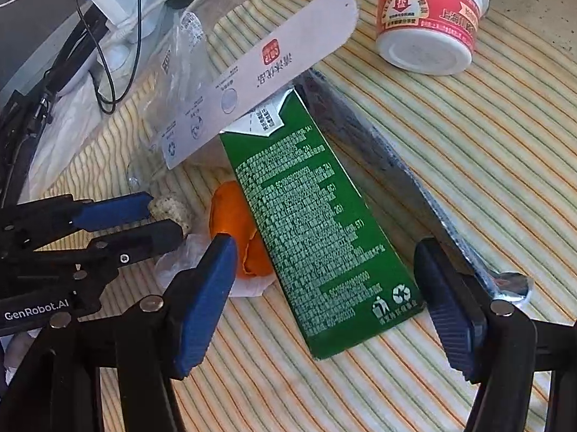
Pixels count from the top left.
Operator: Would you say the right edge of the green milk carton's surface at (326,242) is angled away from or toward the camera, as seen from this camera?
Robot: Toward.
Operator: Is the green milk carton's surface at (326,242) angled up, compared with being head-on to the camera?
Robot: Yes.
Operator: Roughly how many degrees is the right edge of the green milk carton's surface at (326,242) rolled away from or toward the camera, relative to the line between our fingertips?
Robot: 13 degrees toward.
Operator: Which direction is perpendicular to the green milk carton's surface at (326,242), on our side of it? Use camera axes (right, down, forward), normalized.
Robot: [-0.32, -0.29, -0.90]
